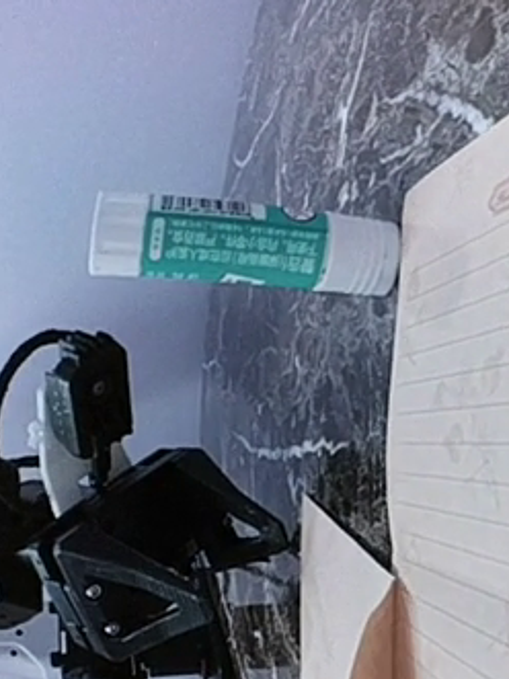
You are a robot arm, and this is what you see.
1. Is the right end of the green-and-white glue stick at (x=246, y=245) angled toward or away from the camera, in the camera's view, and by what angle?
6° away from the camera
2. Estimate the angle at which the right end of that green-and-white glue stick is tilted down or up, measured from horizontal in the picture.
7° down
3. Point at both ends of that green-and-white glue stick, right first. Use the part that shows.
(x=398, y=267) and (x=92, y=230)
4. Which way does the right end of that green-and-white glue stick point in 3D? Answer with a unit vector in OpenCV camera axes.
[0.99, 0.10, 0.13]
